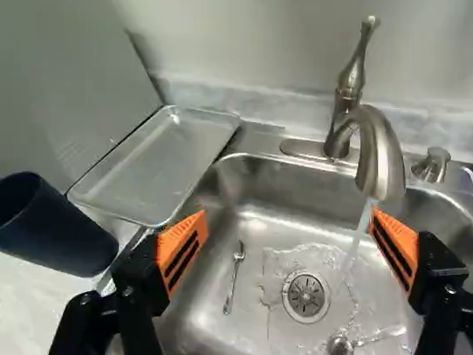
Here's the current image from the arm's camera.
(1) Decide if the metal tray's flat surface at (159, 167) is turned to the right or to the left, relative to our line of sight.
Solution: left
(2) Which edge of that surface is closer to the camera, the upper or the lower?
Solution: lower
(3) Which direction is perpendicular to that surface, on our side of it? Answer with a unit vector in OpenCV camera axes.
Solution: x=-0.19, y=-0.63, z=-0.75
